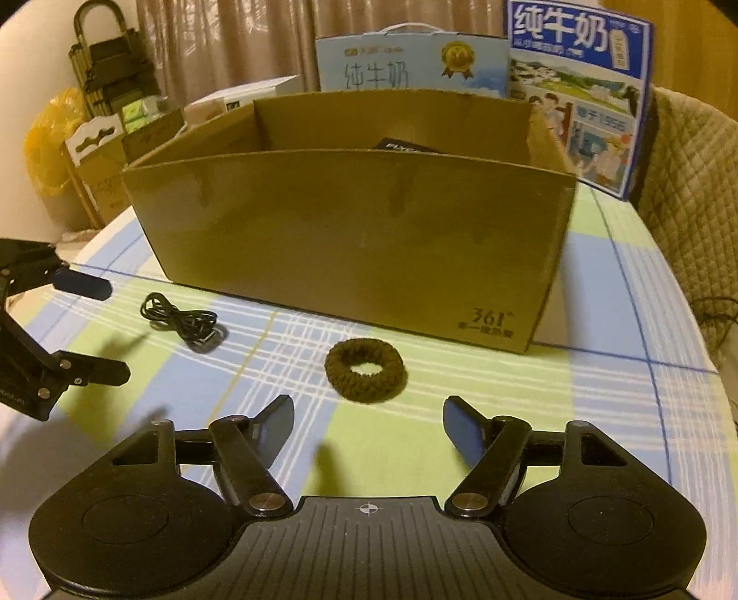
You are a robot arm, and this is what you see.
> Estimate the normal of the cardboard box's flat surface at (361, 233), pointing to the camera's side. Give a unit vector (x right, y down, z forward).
(-0.32, 0.67, -0.67)
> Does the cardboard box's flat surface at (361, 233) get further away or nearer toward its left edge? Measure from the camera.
Further away.
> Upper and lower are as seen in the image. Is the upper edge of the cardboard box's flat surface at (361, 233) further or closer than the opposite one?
Closer.
